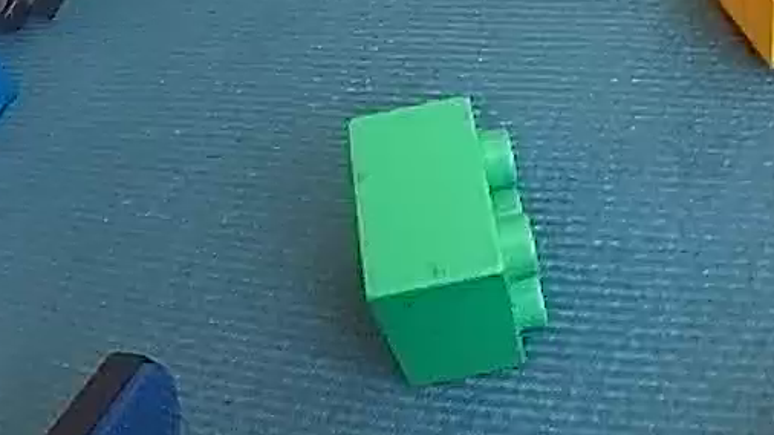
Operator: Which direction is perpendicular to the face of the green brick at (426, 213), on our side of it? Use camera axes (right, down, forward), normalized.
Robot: x=-0.21, y=-0.51, z=-0.83
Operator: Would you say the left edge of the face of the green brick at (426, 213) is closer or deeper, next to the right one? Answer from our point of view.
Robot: Deeper
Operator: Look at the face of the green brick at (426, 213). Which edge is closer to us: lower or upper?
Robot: Lower
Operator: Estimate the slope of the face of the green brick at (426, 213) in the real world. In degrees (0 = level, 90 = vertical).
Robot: 3°
